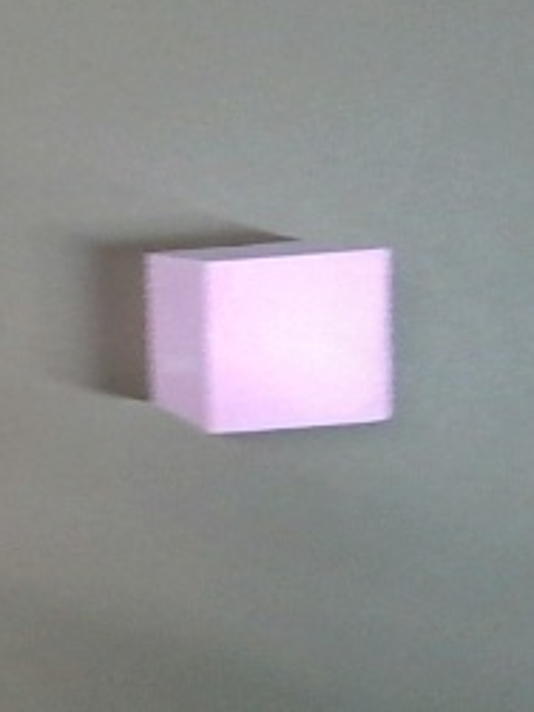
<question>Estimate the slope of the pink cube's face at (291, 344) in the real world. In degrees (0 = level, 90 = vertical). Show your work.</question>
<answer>Normal (right, down, forward): x=0.39, y=0.15, z=-0.91
Up: x=0.38, y=0.14, z=-0.91
Result: 1 degree</answer>
